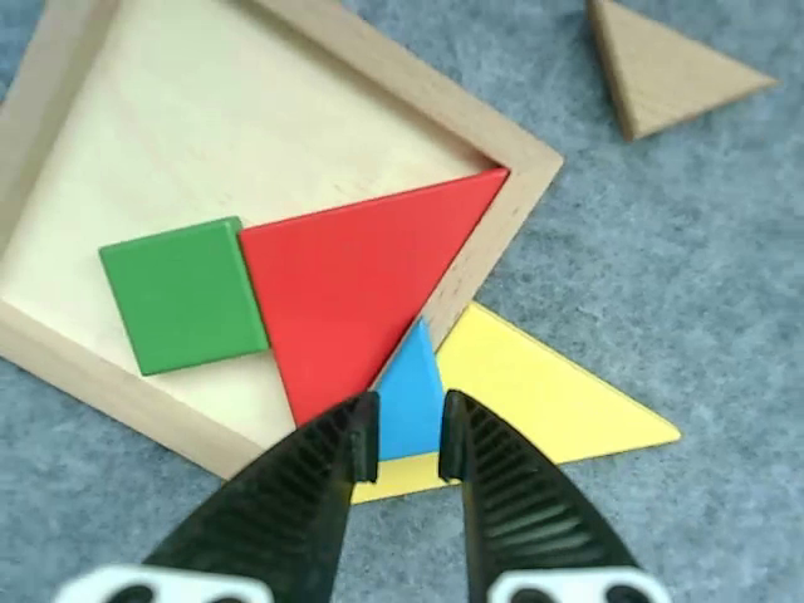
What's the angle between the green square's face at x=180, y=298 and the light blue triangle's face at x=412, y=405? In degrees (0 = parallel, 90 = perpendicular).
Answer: 10°
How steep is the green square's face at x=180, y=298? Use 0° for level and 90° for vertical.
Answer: 1°
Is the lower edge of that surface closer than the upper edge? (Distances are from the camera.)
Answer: no
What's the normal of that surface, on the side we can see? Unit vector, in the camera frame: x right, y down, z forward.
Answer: [-0.06, 0.21, -0.98]
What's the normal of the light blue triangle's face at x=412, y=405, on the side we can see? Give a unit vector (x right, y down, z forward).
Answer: [-0.22, 0.15, -0.96]
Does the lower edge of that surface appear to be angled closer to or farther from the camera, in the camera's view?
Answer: farther
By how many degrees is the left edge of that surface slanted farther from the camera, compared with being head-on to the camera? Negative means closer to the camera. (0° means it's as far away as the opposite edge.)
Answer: 13
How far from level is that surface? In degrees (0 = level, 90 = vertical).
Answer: 11°
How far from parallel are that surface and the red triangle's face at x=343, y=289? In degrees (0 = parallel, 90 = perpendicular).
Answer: 12°
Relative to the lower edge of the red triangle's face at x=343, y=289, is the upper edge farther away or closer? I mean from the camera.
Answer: closer
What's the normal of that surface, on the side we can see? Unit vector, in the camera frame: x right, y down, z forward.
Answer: [-0.02, 0.22, -0.97]
